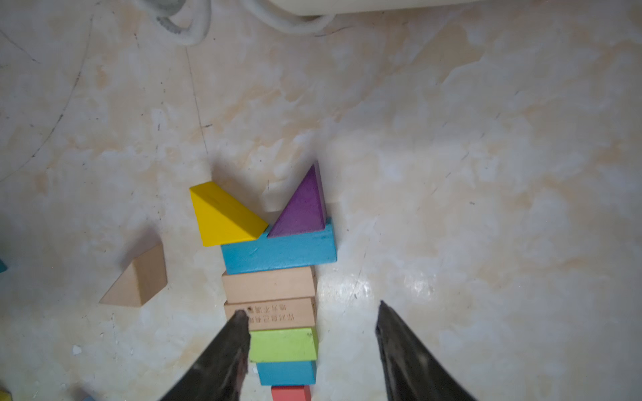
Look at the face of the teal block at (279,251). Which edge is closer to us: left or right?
the right edge
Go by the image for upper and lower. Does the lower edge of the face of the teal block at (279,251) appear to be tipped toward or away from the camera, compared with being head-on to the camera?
away from the camera
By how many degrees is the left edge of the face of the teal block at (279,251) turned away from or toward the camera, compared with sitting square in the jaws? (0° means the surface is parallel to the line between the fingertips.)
6° away from the camera
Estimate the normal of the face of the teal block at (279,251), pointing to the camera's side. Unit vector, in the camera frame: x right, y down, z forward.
[-0.08, 0.25, -0.96]
